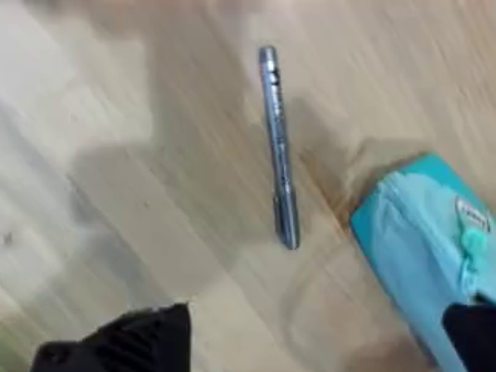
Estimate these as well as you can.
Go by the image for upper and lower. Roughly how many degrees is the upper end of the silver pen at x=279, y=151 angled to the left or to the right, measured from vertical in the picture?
Left by 7 degrees.
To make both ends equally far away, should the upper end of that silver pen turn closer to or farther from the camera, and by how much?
Turn it farther from the camera by 11 degrees.
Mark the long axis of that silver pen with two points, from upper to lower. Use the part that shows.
x=267, y=46 and x=290, y=249
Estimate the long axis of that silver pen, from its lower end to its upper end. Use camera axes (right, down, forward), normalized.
(-0.14, -0.96, -0.23)
